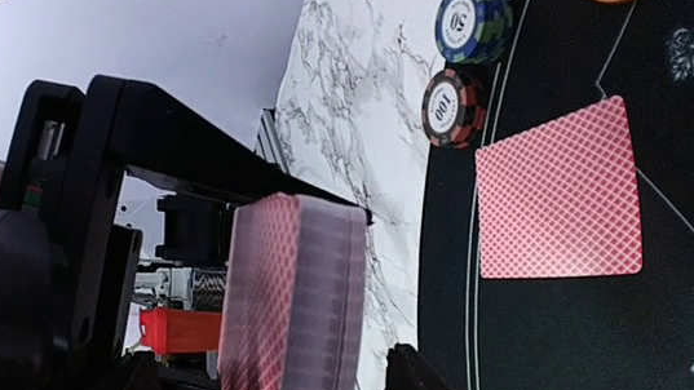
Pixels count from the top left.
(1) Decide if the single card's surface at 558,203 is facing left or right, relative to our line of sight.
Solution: Left.
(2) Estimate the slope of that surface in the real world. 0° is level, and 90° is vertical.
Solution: 1 degree.
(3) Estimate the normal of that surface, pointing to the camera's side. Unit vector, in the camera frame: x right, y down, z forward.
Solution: (-0.91, -0.05, -0.42)
